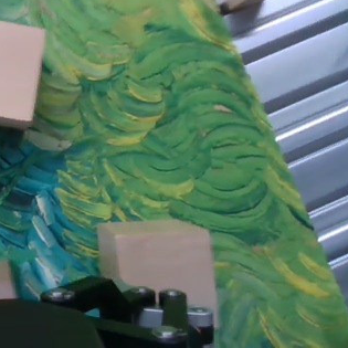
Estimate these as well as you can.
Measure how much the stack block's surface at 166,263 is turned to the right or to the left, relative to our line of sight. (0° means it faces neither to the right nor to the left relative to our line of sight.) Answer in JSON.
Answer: {"direction": "right", "degrees": 18}
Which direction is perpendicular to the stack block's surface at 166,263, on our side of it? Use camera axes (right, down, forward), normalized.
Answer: [0.33, -0.01, -0.94]
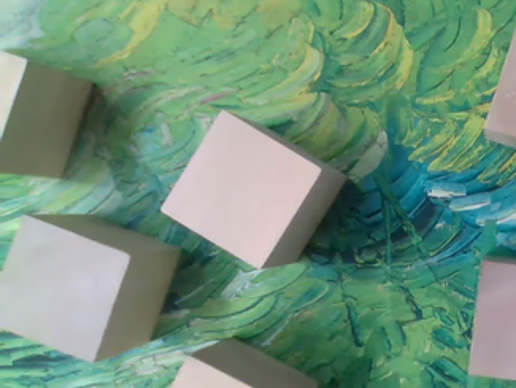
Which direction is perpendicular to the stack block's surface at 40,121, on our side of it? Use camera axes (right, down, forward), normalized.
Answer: [0.89, 0.31, -0.32]
